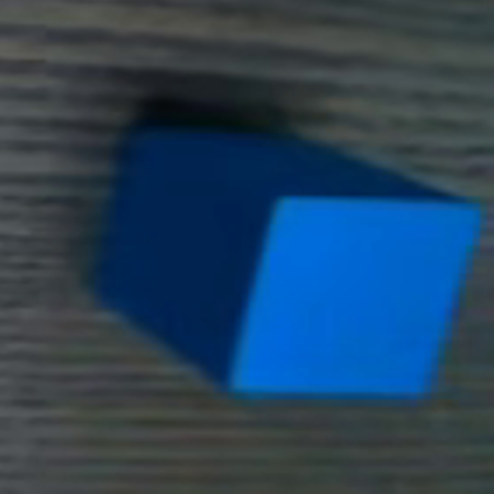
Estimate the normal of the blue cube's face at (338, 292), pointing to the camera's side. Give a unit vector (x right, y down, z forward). [0.62, 0.34, -0.71]
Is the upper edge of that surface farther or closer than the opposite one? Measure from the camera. Closer.
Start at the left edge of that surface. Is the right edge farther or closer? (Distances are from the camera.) Farther.
